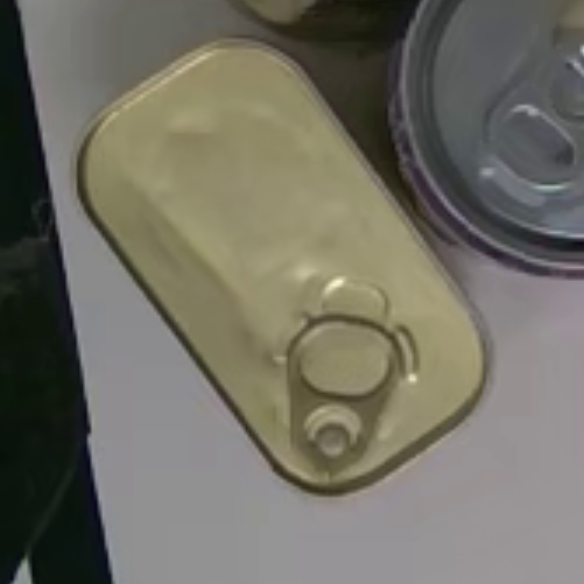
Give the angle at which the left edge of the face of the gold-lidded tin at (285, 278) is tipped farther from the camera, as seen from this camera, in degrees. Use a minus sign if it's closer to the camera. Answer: 8
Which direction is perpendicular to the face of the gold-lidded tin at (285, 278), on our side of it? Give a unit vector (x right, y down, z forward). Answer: [-0.13, 0.08, -0.99]
